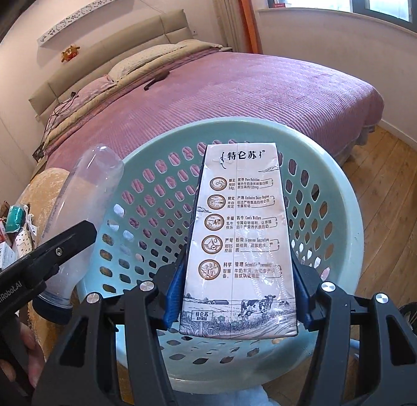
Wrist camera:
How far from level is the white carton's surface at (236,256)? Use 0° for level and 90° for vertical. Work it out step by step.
Normal (right, down, forward): [-0.15, -0.59, -0.79]
Up: [-0.29, -0.55, -0.78]
Result: 8°
